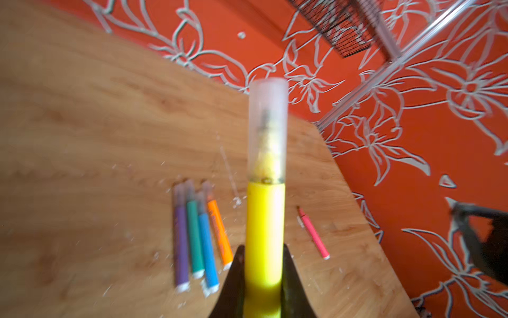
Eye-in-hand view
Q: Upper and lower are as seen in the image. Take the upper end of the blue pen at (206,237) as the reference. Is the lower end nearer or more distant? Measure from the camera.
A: Nearer.
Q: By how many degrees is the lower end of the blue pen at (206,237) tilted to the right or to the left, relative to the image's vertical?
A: 8 deg right.
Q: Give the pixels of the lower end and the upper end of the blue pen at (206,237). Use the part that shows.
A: (213,292) and (199,191)
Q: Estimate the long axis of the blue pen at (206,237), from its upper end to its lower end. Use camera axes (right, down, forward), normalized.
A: x=0.29, y=0.83, z=-0.48
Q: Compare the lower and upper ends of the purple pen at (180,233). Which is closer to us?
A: Lower.
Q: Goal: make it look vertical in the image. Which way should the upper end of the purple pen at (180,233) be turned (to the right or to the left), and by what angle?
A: Turn it 3 deg right.
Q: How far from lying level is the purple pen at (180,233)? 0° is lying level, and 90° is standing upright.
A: 1 deg.
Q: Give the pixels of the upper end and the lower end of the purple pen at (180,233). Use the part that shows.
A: (177,184) and (183,291)
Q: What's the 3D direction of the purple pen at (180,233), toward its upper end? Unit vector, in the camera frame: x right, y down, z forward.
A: x=-0.27, y=-0.82, z=0.51
